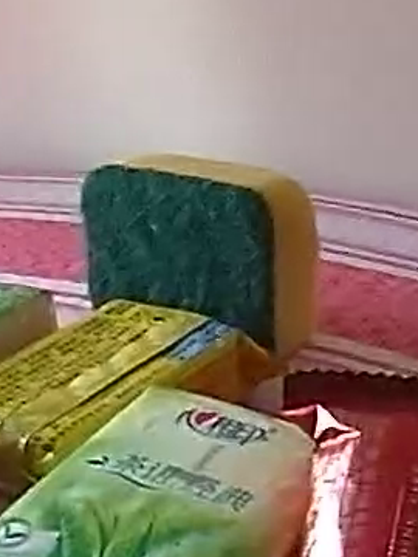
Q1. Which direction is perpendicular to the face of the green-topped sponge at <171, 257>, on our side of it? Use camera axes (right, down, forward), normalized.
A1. x=-0.60, y=0.18, z=-0.78

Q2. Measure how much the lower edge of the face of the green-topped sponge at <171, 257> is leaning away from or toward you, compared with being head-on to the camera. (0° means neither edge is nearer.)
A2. Away from me by 13 degrees

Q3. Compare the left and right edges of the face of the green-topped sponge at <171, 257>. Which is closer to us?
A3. The right edge

